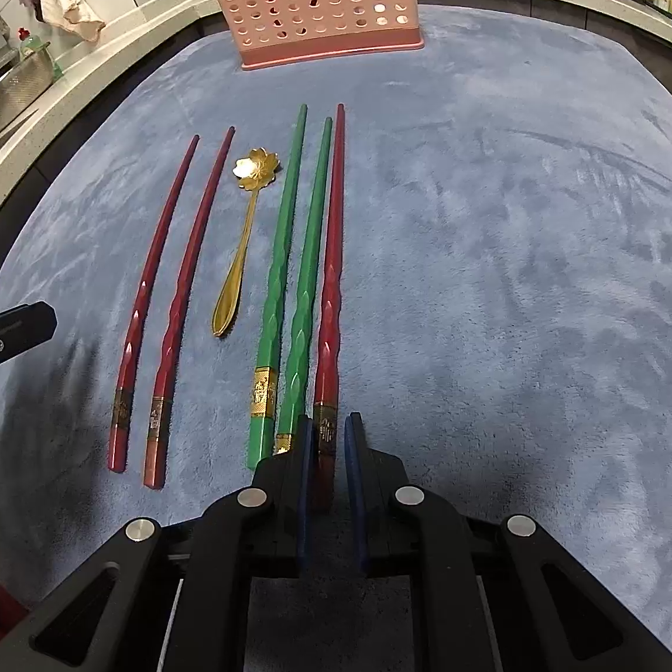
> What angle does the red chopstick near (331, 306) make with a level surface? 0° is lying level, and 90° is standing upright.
1 deg
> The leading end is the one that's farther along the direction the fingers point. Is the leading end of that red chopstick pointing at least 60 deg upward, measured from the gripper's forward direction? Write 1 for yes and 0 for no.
0
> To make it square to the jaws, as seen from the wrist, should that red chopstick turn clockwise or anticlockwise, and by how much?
Turn it 3 deg anticlockwise
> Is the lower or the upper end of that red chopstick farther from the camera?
The upper end
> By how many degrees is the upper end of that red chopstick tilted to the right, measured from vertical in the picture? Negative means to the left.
3
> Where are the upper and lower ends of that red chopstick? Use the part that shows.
(340, 105) and (321, 508)
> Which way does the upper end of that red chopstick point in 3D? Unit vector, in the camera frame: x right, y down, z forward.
(0.03, -0.90, 0.43)
